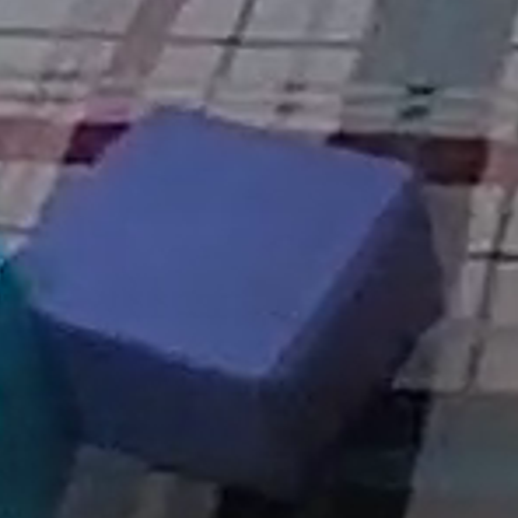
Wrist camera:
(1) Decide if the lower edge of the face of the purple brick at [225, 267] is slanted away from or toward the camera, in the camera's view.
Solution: Toward the camera.
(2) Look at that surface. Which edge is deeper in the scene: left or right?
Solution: The left edge.
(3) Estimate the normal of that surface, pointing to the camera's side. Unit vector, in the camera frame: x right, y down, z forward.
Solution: [-0.10, -0.75, -0.65]
